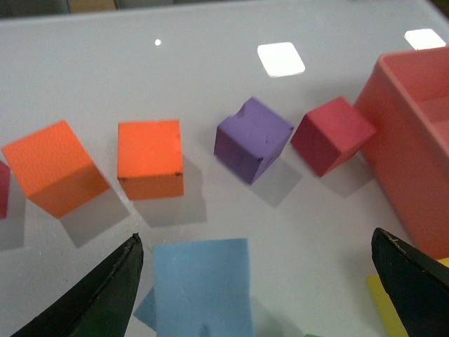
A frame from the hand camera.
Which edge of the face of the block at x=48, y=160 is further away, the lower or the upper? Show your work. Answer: Normal (right, down, forward): [0.12, -0.45, -0.89]
Result: the upper edge
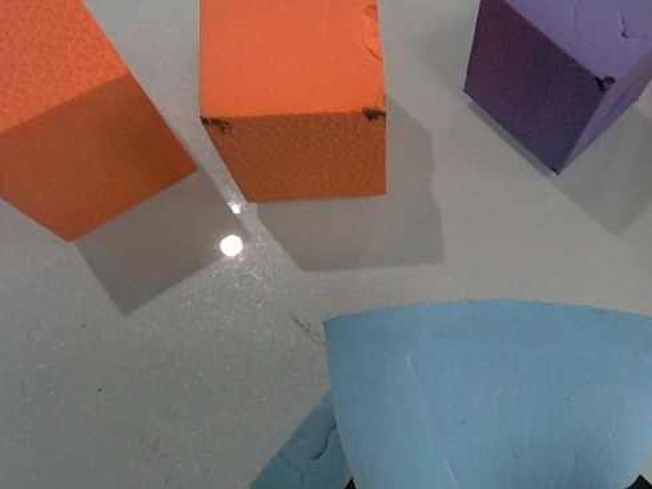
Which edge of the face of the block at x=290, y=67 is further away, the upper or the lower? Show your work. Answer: Normal (right, down, forward): [-0.11, -0.39, -0.91]
Result: the upper edge
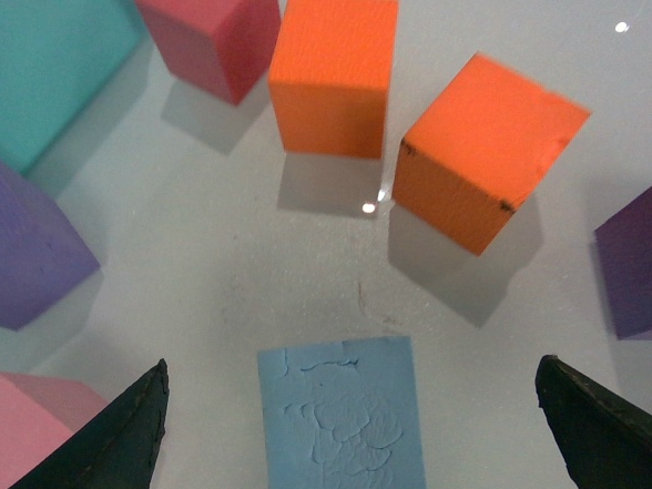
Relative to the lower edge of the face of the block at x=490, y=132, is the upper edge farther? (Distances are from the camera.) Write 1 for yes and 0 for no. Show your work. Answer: Normal (right, down, forward): [-0.05, -0.32, -0.95]
Result: 1
